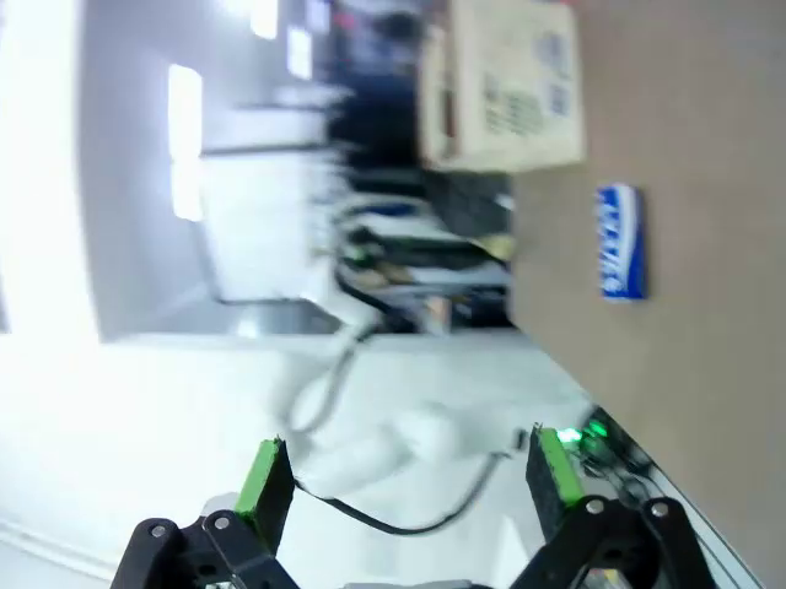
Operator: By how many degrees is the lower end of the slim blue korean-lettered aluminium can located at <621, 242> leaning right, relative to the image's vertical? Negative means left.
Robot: 3
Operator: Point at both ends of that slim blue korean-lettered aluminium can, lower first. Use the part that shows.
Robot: <623, 300> and <617, 184>
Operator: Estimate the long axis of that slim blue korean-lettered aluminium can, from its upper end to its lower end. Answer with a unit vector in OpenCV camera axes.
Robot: [0.03, 1.00, 0.03]
